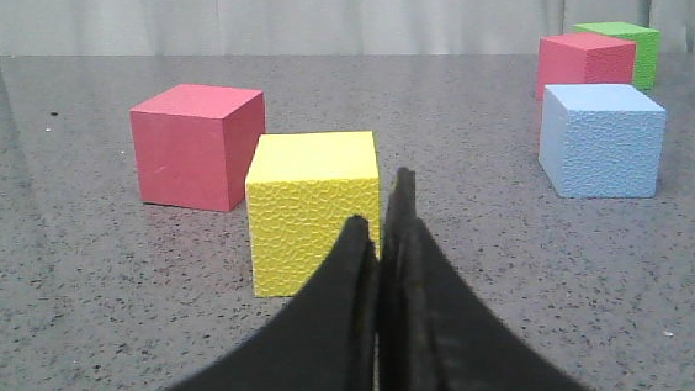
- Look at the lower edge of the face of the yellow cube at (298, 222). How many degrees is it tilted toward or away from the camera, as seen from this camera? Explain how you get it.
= Normal (right, down, forward): x=0.01, y=0.43, z=-0.90
Result: 28° away
